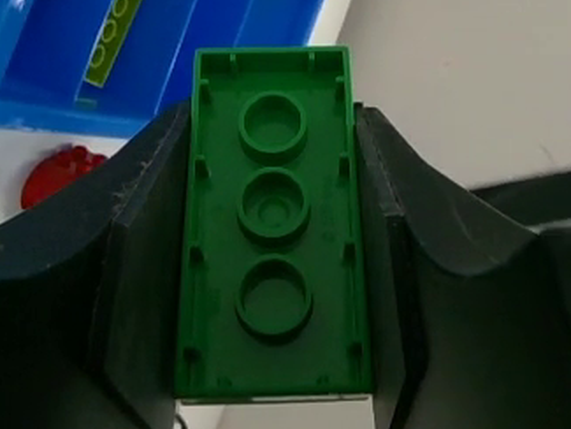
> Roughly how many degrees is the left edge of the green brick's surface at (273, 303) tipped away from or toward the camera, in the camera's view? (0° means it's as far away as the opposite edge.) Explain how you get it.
Normal (right, down, forward): [-0.04, -0.35, -0.94]
Result: 3° away
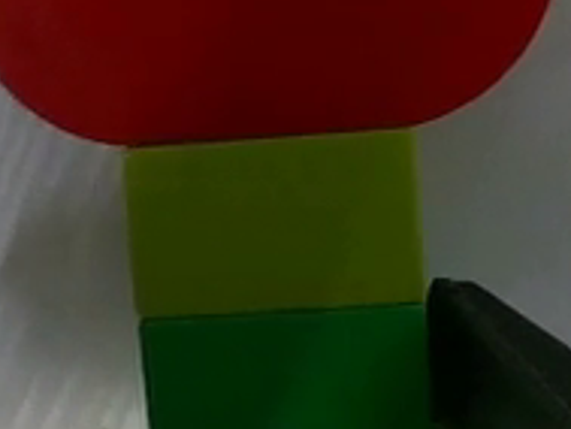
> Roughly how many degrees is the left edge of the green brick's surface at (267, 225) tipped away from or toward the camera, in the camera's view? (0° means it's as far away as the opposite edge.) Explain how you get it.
Normal (right, down, forward): [0.02, 0.19, -0.98]
Result: 0°
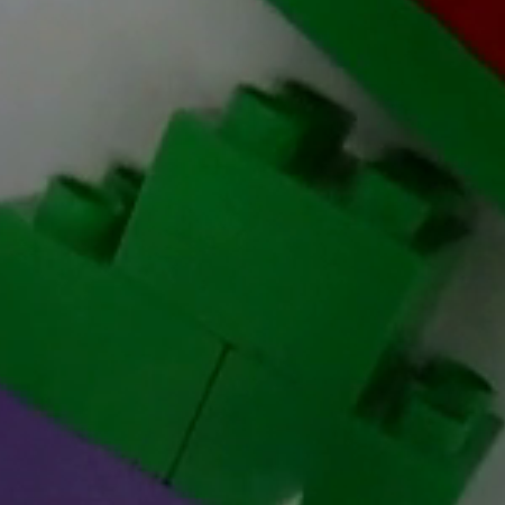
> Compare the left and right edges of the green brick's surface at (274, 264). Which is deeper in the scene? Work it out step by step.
Normal (right, down, forward): [-0.31, 0.11, -0.94]
Result: Left
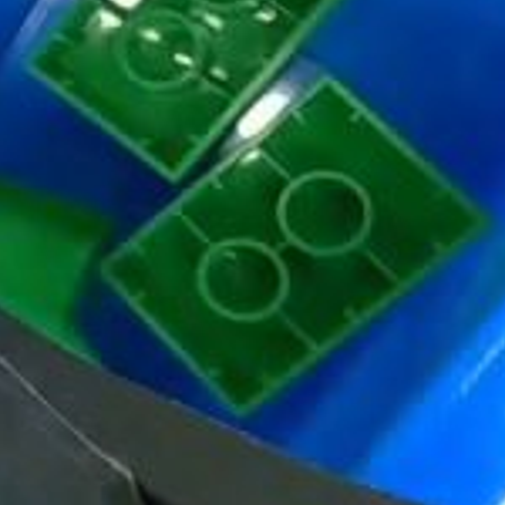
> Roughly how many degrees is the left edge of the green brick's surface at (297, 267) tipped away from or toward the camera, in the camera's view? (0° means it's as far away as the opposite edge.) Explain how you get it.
Normal (right, down, forward): [-0.11, 0.11, -0.99]
Result: 5° away
